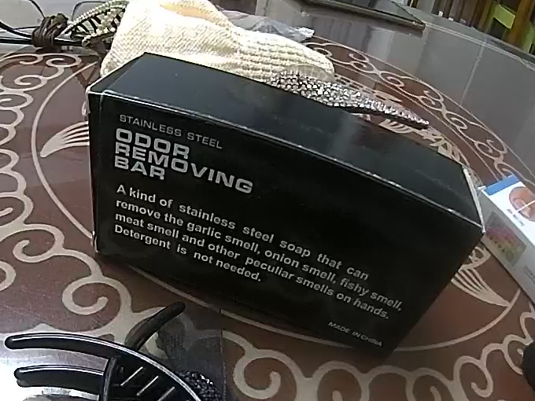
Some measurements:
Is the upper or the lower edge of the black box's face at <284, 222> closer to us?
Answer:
Upper
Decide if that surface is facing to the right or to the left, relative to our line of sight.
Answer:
Left
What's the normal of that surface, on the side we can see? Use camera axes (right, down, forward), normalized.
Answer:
x=-0.15, y=0.56, z=-0.81
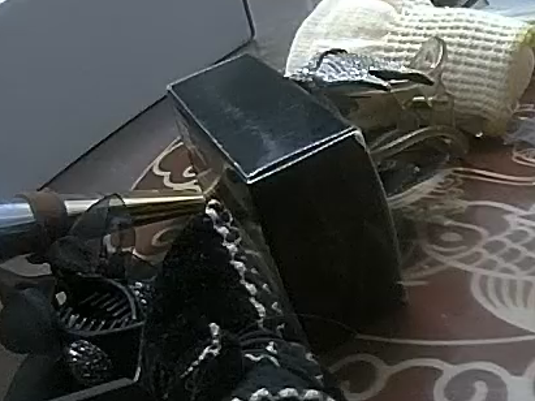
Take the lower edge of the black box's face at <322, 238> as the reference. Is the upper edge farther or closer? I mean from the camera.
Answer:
Closer
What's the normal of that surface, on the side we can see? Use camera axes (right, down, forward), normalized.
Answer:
x=0.28, y=0.37, z=-0.89
